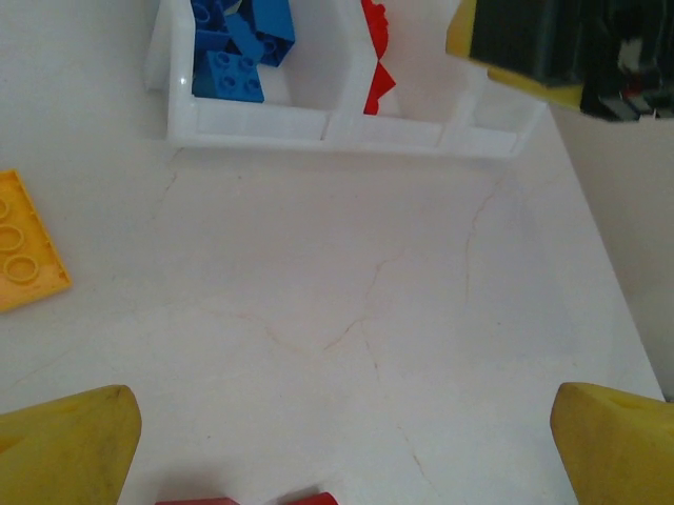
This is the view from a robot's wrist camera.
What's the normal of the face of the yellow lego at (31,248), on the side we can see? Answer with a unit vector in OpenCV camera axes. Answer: x=0.53, y=-0.25, z=-0.81
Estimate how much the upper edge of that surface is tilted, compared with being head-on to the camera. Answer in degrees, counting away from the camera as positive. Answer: 15
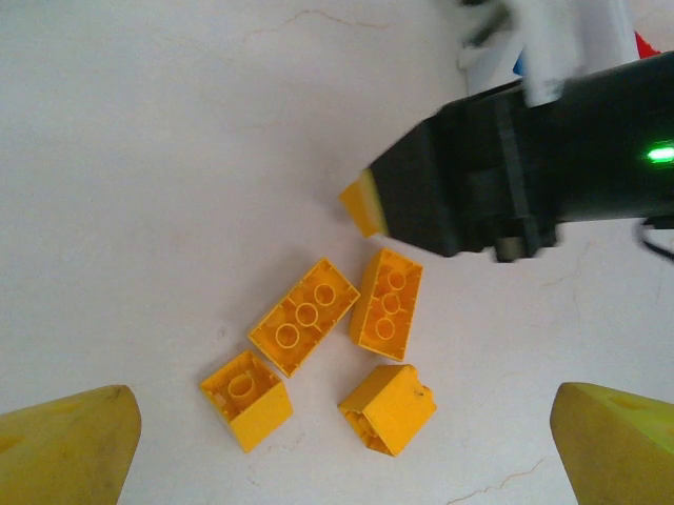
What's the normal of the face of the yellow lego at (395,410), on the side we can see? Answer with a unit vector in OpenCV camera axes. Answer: x=0.41, y=-0.24, z=-0.88
